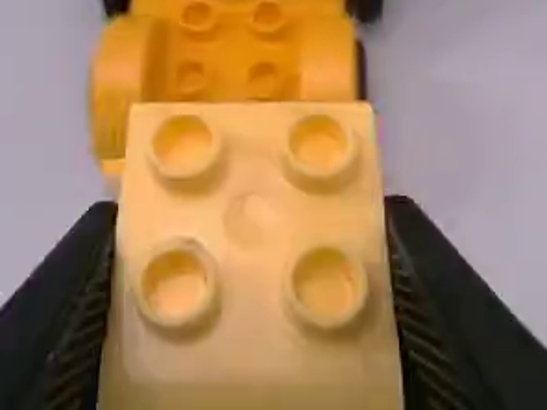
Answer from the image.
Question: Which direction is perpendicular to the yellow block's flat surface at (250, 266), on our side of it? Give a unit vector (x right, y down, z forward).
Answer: [0.01, -0.32, -0.95]

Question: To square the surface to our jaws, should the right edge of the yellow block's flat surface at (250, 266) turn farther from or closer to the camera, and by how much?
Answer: 0 deg

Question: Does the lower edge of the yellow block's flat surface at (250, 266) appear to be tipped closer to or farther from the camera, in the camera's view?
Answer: closer

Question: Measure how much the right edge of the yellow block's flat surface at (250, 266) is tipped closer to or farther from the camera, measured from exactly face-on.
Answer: closer by 1 deg

